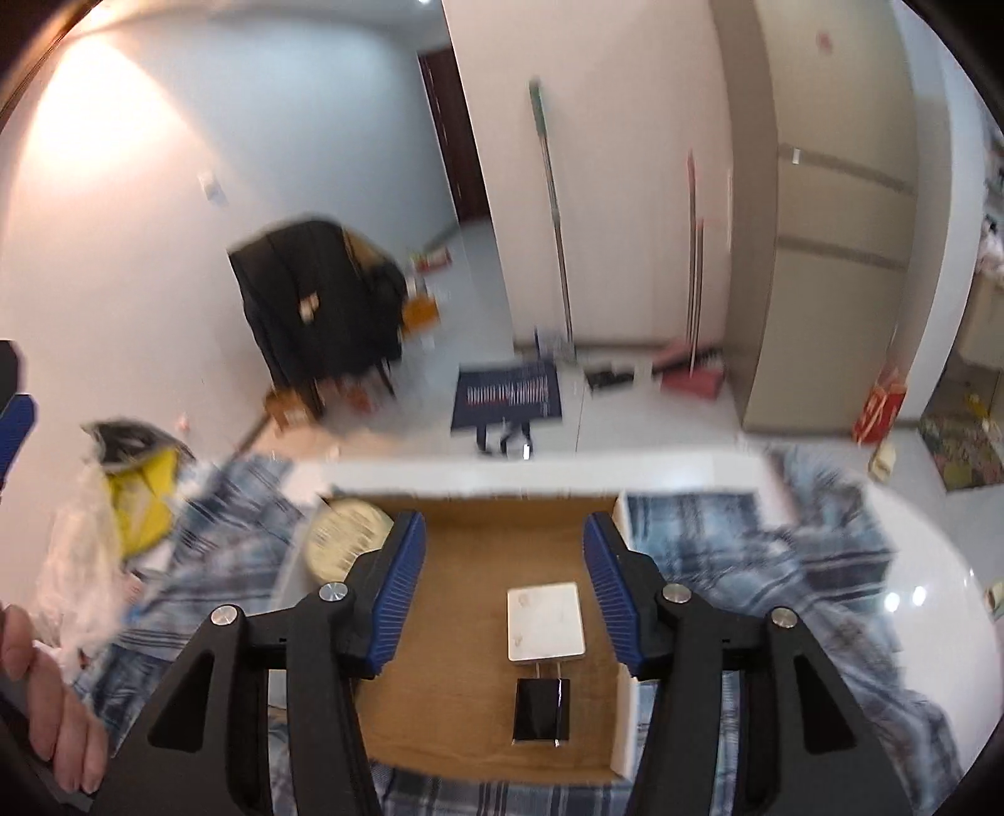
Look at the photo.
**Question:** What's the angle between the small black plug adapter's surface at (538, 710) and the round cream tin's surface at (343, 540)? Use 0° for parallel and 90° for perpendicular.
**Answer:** 4°.

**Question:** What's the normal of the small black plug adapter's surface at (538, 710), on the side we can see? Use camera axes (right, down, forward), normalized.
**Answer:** [-0.20, -0.73, -0.65]

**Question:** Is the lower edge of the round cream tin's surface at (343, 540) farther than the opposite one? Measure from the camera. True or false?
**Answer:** False.

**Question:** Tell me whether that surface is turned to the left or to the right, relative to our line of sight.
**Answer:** Left.

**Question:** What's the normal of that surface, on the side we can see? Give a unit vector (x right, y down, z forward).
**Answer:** [-0.17, -0.69, -0.70]

